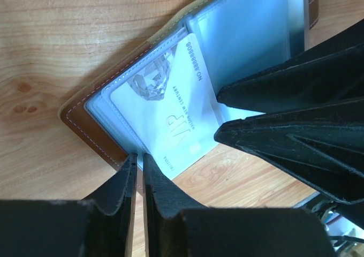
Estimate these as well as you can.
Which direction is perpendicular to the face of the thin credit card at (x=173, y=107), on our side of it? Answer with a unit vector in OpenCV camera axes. [0.55, 0.45, -0.70]
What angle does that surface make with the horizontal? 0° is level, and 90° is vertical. 2°
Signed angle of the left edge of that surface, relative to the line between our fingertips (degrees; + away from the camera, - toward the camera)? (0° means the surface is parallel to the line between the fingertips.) -25
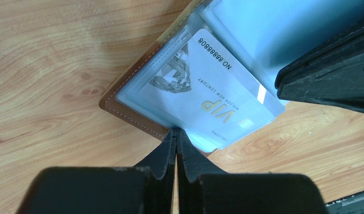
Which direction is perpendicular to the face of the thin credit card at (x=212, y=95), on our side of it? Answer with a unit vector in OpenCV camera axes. [0.05, 0.65, -0.76]
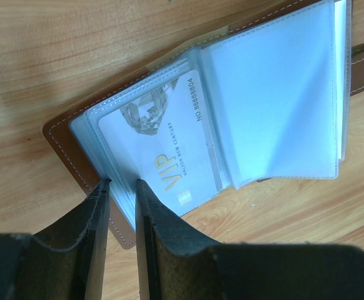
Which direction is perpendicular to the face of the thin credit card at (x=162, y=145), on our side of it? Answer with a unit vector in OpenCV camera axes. [0.46, 0.42, -0.78]
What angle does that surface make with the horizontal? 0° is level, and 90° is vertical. 1°
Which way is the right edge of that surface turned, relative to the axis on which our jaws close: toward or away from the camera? Away from the camera
